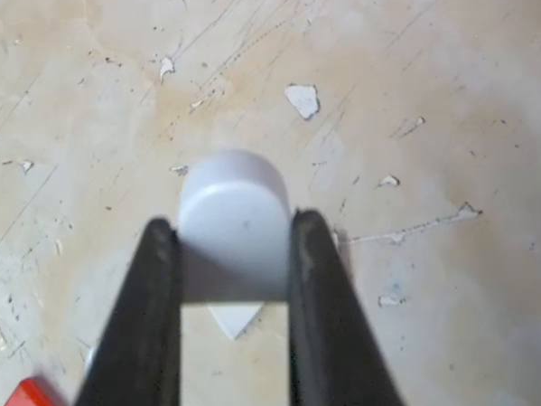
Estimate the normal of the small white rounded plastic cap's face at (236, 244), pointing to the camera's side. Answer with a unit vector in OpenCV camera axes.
(0.15, 0.50, -0.85)
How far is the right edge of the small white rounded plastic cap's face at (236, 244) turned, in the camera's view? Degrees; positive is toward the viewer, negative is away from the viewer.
-7
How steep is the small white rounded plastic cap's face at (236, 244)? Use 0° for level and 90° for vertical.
38 degrees
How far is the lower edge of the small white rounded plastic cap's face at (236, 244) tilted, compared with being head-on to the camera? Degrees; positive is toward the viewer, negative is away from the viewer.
-33
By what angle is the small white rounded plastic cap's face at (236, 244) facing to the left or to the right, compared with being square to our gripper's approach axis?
To the right by 6 degrees
